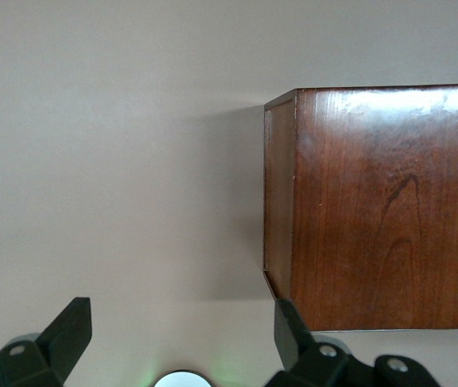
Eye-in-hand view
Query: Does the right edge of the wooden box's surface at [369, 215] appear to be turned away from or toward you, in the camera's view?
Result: Away.
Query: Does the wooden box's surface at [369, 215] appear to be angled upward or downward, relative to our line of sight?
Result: Down.
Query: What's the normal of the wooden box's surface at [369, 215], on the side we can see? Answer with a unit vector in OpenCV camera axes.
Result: (0.07, 0.17, -0.98)
